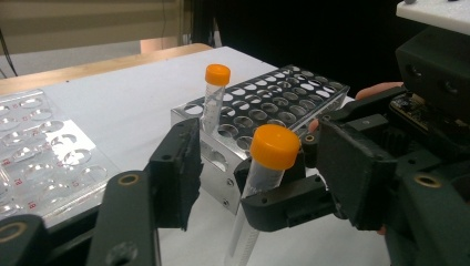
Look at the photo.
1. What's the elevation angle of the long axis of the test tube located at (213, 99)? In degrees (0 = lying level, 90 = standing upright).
86°.
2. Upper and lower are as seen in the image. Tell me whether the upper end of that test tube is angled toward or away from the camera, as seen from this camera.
Toward.
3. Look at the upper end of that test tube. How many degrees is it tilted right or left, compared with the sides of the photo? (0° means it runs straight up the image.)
Right by 10°.
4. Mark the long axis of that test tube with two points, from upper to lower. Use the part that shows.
(219, 64) and (207, 133)
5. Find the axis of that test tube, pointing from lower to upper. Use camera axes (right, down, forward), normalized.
x=0.20, y=-0.77, z=-0.60
